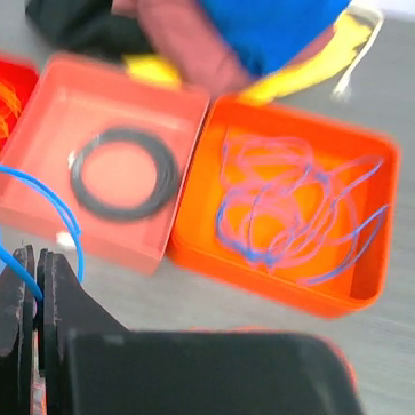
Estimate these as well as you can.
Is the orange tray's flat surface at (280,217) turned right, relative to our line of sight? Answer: yep
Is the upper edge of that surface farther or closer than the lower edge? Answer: farther
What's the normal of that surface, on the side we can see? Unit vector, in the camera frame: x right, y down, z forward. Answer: (0.22, -0.41, -0.88)
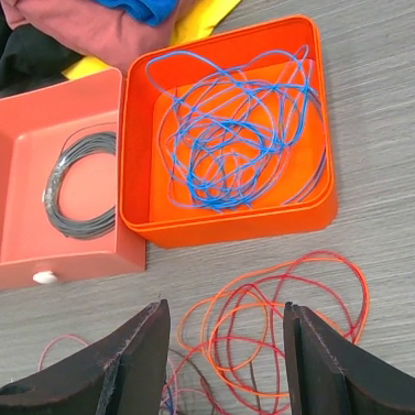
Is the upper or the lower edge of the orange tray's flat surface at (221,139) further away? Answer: the upper edge
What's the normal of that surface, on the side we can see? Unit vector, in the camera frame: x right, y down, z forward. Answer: (-0.35, -0.37, -0.86)
